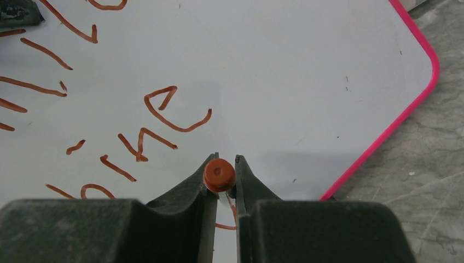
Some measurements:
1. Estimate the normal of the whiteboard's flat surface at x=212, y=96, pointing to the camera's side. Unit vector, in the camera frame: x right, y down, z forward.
[0.13, 0.14, -0.98]
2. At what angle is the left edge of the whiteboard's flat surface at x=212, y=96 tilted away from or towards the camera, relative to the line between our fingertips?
towards the camera by 9°
